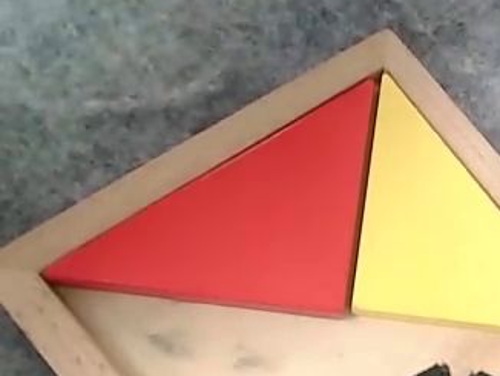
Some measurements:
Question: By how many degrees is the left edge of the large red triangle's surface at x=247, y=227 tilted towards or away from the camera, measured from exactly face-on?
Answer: Away by 4 degrees.

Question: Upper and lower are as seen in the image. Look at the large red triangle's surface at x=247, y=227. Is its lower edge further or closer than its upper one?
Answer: Closer.

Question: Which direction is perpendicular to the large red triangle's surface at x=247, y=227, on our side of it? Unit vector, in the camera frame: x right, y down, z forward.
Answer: (-0.06, -0.38, -0.92)

